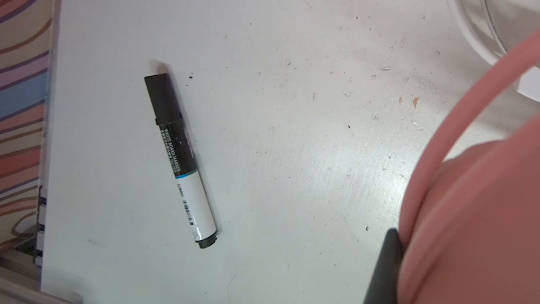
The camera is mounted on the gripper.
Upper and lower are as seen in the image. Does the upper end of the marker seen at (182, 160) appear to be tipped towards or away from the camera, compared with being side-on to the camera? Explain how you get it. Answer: Ends: upper (156, 74); lower (208, 246)
Axis, lower to upper (right, down, forward): (-0.28, -0.93, -0.23)
Result: Towards the camera
